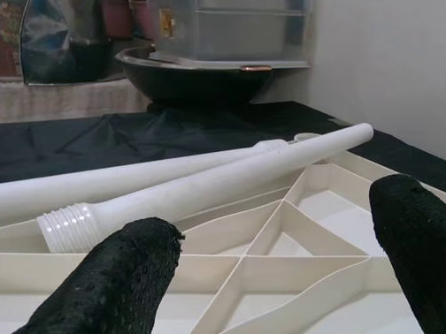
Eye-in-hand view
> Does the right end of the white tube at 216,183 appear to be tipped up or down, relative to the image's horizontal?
up
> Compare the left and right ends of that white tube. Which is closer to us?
the left end
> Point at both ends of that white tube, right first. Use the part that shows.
373,131 and 44,241
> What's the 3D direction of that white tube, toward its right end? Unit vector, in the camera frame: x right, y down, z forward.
x=0.78, y=-0.24, z=0.57
